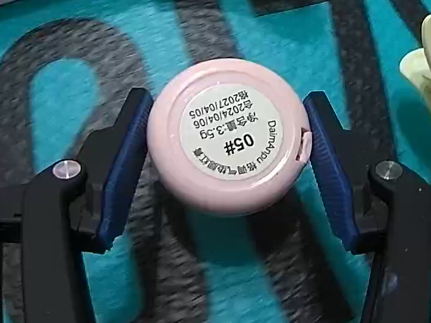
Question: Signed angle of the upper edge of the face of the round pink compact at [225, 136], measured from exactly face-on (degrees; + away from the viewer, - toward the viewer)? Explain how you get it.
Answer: Normal (right, down, forward): x=0.05, y=-0.20, z=-0.98
Result: 16

